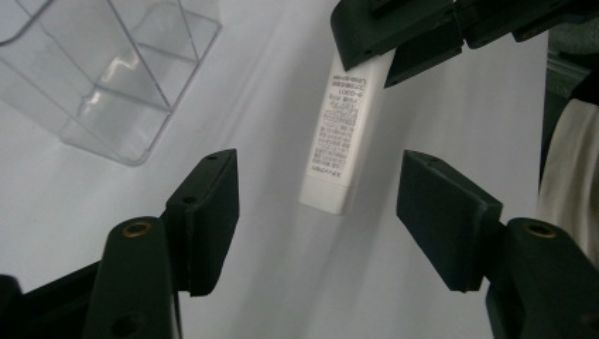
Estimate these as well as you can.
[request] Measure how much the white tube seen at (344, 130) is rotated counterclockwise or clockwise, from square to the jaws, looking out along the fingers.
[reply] Clockwise by 15°
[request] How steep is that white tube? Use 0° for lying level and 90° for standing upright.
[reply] 27°
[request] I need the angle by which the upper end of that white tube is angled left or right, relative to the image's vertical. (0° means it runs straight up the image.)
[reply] Right by 16°
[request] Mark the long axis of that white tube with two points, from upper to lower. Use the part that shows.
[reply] (368, 45) and (321, 210)
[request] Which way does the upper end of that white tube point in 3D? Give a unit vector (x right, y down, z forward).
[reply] [0.26, -0.96, -0.09]
